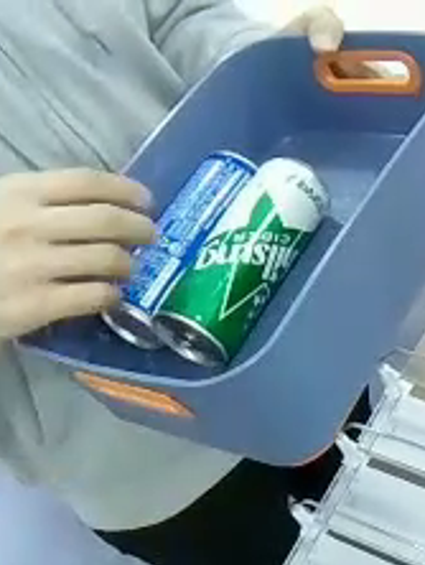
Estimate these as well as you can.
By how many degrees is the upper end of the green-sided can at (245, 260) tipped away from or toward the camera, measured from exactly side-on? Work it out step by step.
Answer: Ends: upper (308, 167); lower (184, 356)
Axis, lower to upper (right, down, forward): (0.50, -0.79, 0.36)
Result: 23° away.
